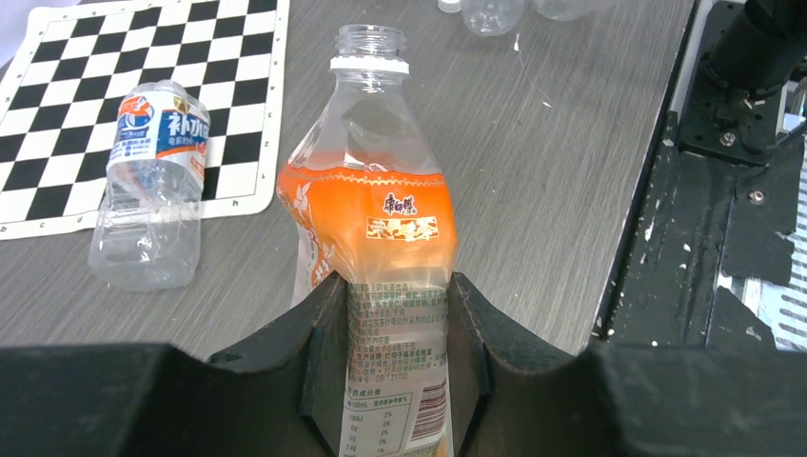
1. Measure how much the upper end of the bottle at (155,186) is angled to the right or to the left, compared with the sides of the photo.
7° right
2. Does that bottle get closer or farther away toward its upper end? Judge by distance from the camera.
farther away
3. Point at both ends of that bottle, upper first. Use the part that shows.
(168,80) and (142,291)
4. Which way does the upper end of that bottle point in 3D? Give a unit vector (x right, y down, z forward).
(-0.13, -0.91, 0.38)
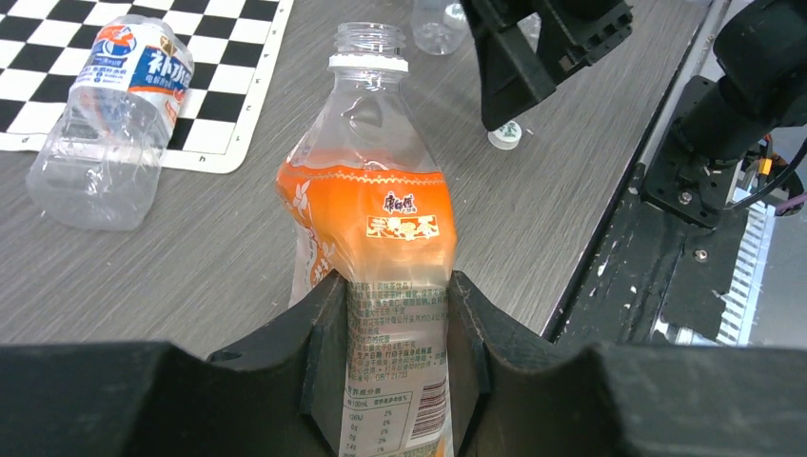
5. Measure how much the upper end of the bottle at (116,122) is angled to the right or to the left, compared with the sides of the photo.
23° right
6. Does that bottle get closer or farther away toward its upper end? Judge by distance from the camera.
farther away
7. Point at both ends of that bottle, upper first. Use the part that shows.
(160,21) and (72,226)
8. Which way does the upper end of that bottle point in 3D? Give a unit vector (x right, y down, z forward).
(0.05, -0.90, 0.42)
